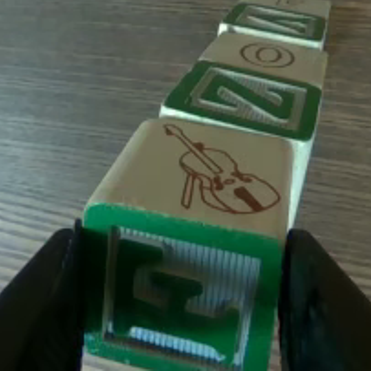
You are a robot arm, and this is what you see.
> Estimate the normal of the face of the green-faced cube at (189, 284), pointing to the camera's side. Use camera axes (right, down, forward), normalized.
(-0.22, 0.35, -0.91)
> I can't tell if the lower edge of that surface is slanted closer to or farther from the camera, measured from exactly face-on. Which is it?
Farther from the camera
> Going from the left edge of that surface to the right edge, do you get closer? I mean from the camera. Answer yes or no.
Yes
